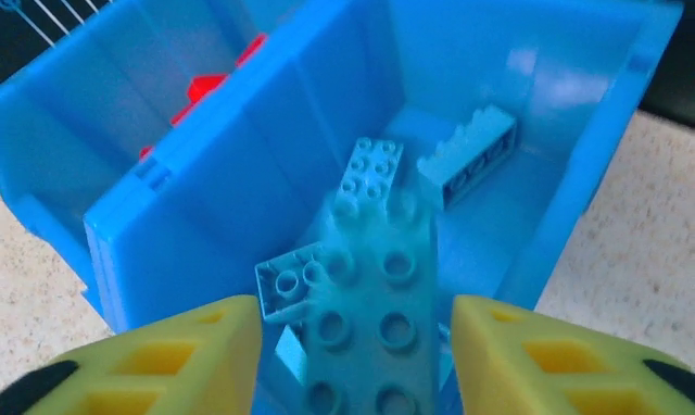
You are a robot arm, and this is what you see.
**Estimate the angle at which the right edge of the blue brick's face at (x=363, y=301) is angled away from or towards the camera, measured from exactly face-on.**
8° towards

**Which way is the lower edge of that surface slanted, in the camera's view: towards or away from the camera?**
towards

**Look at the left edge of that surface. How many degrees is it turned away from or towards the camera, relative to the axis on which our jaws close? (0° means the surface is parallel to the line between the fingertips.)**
9° away

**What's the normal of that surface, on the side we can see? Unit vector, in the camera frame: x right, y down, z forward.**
(-0.17, -0.44, -0.88)

